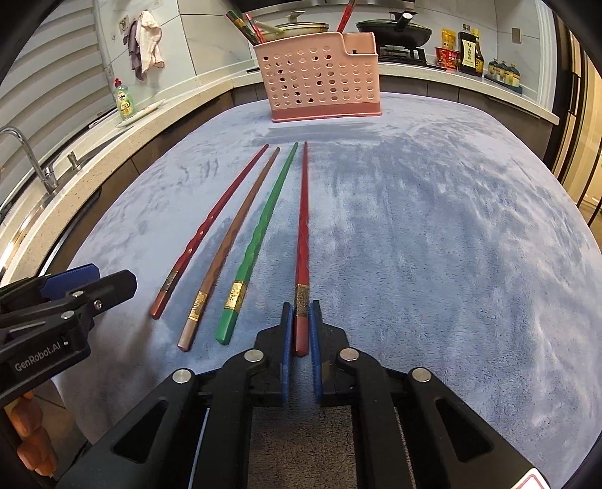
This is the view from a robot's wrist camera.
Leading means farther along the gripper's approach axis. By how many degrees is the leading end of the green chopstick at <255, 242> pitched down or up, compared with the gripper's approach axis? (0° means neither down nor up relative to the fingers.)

up by 35°

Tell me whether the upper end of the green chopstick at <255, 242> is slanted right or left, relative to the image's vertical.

right

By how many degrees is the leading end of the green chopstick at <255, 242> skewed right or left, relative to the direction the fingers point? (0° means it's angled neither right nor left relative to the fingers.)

right by 10°

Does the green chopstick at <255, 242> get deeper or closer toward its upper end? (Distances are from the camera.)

deeper

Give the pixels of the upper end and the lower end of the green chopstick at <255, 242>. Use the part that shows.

<297, 142> and <221, 344>

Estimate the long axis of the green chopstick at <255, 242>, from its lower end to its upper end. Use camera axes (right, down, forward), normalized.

[0.15, -0.73, 0.67]

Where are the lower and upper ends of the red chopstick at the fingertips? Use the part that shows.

<300, 356> and <305, 141>

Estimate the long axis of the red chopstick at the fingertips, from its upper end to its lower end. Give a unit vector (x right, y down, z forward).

[-0.02, 0.73, -0.68]

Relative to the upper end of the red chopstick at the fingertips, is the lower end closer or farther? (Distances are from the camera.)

closer

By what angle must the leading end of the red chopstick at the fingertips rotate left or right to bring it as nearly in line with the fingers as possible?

turn it left by 1°

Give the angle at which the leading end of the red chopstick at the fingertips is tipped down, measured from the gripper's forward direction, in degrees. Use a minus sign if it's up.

-34

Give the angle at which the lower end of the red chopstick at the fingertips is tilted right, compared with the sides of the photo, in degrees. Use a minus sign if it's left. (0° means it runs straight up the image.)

-1

